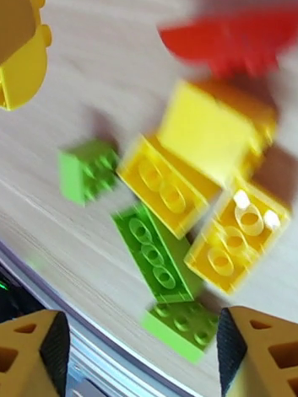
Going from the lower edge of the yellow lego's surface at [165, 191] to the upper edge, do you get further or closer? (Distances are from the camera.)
Closer
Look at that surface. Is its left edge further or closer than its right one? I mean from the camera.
Further
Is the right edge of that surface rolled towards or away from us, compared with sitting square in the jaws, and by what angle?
Towards by 36 degrees
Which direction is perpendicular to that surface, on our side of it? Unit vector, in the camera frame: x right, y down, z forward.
(-0.56, 0.36, -0.74)
